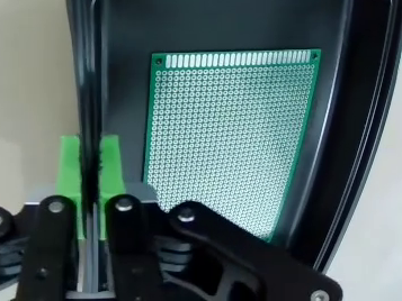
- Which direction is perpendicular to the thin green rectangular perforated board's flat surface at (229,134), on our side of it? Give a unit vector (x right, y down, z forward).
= [0.30, 0.54, -0.79]
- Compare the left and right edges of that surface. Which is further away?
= The right edge.
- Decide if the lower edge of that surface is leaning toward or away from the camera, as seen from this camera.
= Away from the camera.
